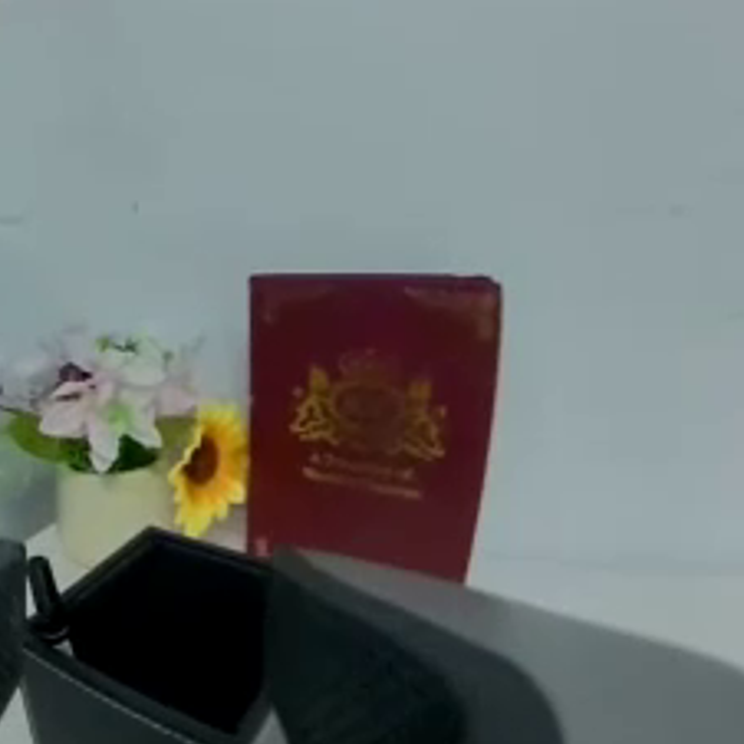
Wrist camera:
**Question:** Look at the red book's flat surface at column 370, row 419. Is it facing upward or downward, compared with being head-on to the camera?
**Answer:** Downward.

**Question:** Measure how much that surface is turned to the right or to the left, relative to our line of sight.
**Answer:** To the left by 14°.

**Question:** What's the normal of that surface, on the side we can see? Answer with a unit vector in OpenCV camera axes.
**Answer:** x=-0.22, y=0.21, z=-0.95

